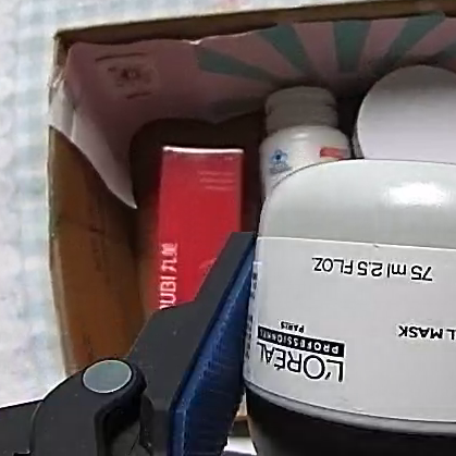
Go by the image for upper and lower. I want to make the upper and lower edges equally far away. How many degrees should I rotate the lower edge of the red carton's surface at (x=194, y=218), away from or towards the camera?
Turn it 12 degrees away from the camera

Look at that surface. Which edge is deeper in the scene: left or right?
The left edge

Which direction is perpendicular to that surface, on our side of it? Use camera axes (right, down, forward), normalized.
(-0.10, -0.20, -0.98)

